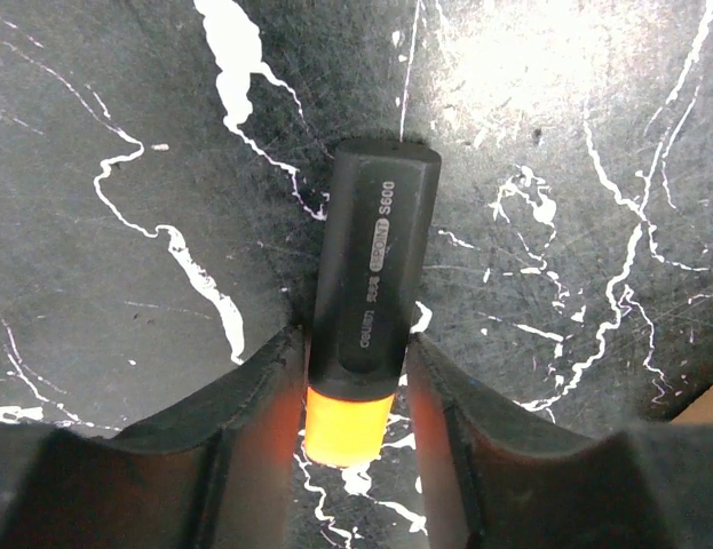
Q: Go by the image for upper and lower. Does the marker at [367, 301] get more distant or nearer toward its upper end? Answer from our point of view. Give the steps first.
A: Ends: upper [393, 141]; lower [340, 466]
Axis, lower to upper (right, down, forward): (0.12, -0.85, -0.50)
Result: nearer
